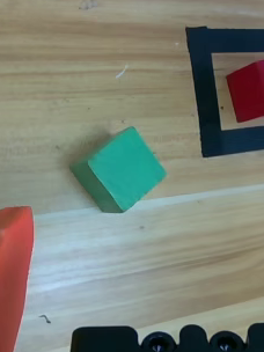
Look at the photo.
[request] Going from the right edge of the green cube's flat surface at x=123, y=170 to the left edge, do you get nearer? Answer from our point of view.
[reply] yes
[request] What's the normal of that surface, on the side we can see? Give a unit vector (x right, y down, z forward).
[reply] (0.37, -0.08, -0.93)
